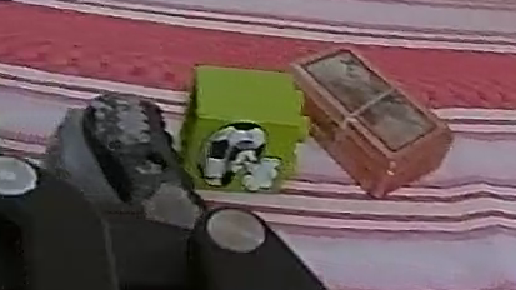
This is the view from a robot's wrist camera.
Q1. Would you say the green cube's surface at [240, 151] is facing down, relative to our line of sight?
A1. Yes.

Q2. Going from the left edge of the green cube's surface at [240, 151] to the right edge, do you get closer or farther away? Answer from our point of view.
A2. Farther away.

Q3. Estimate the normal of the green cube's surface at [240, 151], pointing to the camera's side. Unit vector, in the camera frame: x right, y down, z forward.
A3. [0.17, 0.58, -0.80]

